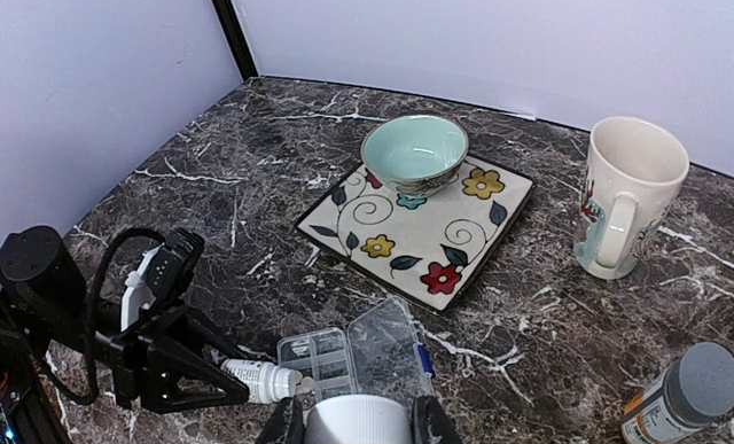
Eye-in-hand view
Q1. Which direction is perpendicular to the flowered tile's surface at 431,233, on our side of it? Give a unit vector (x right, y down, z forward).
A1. x=-0.21, y=-0.68, z=-0.70

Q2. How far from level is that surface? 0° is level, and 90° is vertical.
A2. 2°

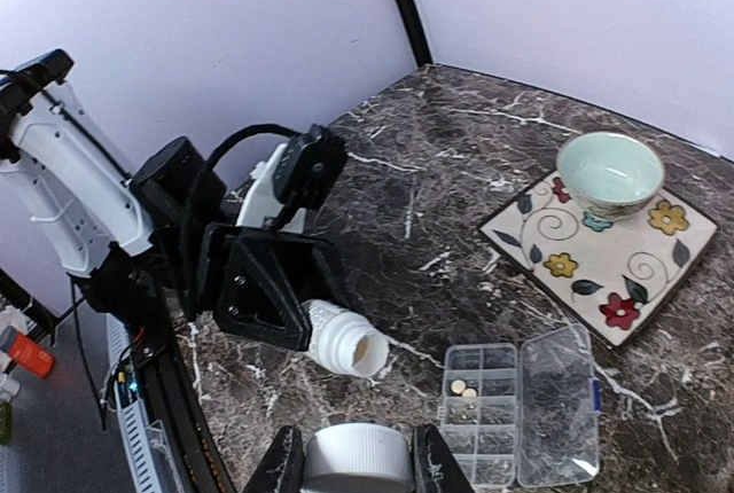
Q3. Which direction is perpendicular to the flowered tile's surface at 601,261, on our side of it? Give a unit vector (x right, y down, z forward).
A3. x=-0.31, y=-0.66, z=-0.68

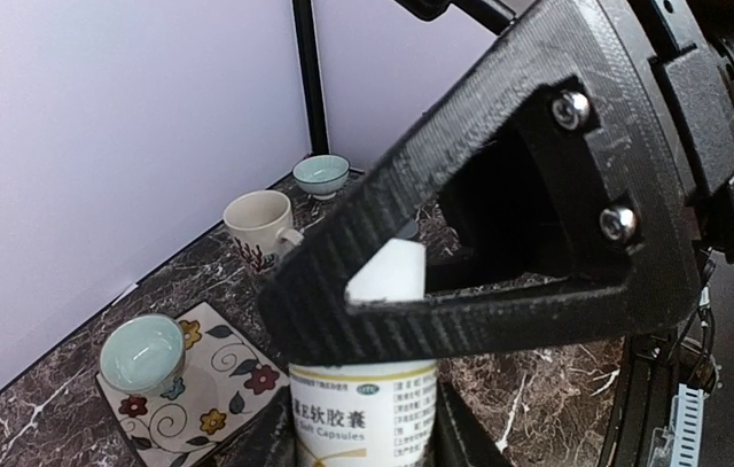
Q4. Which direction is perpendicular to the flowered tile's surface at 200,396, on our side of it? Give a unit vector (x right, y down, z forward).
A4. x=-0.08, y=-0.78, z=-0.62

